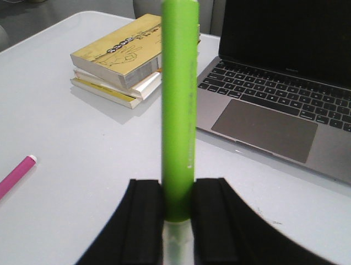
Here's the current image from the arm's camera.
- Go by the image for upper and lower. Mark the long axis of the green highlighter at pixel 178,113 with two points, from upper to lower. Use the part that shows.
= 181,0 and 175,221
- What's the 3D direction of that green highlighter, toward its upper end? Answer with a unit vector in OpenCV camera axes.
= (0.02, -0.96, -0.29)
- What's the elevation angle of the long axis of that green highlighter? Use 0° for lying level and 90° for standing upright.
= 60°.
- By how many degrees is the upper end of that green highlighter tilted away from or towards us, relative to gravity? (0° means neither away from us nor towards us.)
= 29° away from us.
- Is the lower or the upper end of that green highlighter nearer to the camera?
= The upper end.
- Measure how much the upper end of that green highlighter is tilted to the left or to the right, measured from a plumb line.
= 8° to the right.
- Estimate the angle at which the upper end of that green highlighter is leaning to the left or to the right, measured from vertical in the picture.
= 2° to the right.
